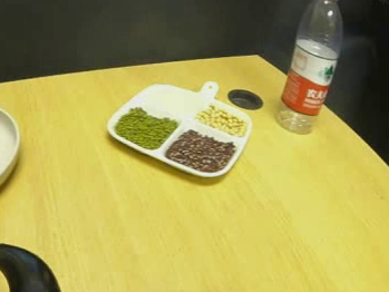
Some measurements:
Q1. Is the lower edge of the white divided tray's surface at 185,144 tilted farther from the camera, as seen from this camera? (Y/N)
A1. N

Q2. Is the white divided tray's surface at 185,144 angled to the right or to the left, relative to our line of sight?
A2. right

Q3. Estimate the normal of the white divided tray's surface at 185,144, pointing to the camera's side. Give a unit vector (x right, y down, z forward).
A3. [0.17, -0.75, -0.63]

